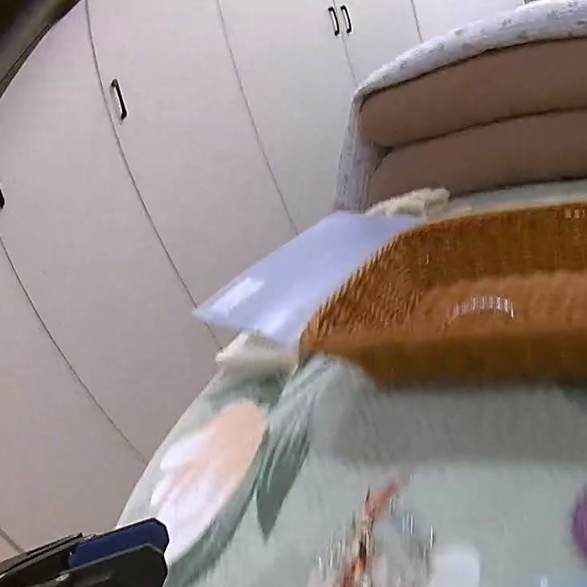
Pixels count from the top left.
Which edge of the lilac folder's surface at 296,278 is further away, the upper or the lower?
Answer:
Upper.
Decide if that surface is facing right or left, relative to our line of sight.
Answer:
Left.
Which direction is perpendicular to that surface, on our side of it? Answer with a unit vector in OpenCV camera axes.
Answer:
x=-0.26, y=-0.84, z=-0.47
